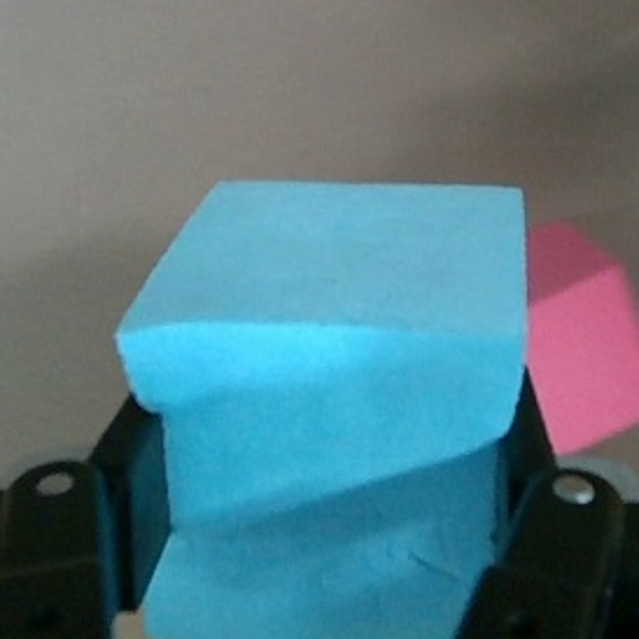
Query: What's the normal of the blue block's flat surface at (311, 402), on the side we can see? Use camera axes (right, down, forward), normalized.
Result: [-0.15, 0.49, -0.86]
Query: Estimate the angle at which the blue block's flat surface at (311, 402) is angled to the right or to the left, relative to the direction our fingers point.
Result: 5° left
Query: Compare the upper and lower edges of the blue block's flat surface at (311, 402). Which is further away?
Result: lower
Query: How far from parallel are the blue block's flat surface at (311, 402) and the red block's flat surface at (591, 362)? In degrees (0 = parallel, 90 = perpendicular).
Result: 17°
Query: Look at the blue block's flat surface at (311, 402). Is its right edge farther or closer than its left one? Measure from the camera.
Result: closer
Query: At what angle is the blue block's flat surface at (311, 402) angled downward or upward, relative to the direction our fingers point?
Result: 11° down
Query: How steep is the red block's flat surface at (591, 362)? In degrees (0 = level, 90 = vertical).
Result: 1°
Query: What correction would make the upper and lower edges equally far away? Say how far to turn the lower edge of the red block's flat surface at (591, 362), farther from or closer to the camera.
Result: turn it 26° closer to the camera
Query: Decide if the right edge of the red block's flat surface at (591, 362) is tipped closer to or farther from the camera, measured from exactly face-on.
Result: farther
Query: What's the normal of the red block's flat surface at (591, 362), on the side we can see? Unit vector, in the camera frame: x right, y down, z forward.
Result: [0.10, 0.37, -0.92]
